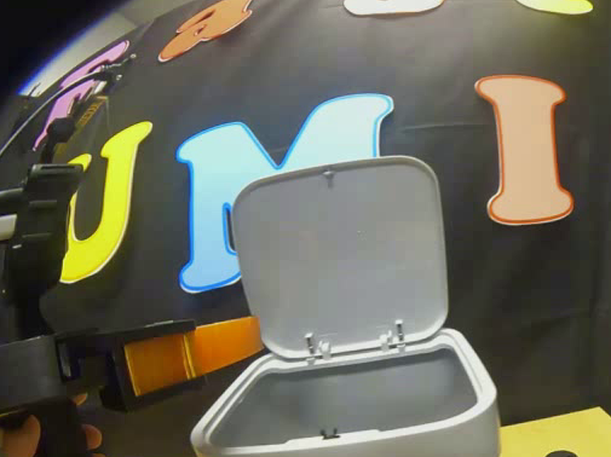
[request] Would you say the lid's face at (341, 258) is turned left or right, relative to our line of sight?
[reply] Left.
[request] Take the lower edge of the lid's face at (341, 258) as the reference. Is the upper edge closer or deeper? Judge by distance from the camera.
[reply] Closer.
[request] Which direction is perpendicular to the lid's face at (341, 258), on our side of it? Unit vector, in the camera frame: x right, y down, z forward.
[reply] [-0.25, 0.08, -0.96]
